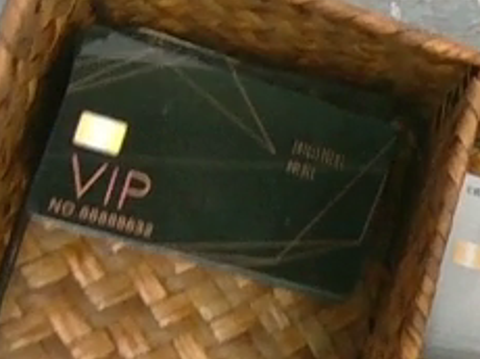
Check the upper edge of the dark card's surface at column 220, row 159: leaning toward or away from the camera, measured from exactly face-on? Away.
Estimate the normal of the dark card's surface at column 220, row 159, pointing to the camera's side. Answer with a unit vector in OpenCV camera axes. [0.05, -0.21, -0.98]
